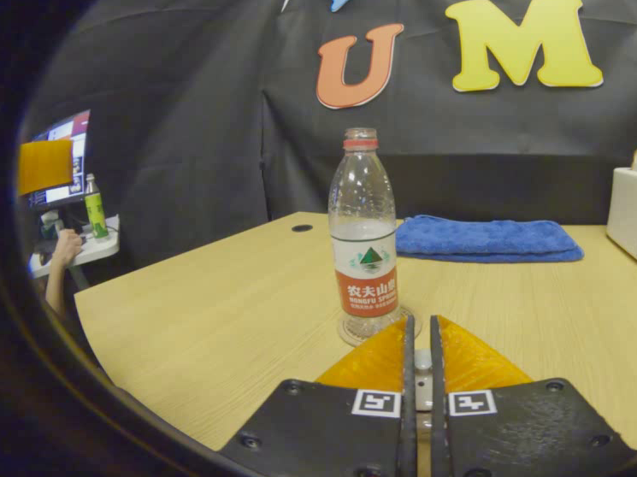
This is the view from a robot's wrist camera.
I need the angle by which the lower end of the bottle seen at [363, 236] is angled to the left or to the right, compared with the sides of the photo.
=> 3 deg right
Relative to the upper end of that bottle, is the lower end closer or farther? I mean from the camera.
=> Farther
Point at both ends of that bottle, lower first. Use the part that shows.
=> [372, 342] and [361, 128]
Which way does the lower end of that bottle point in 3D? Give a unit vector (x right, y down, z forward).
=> [0.08, 0.96, 0.26]
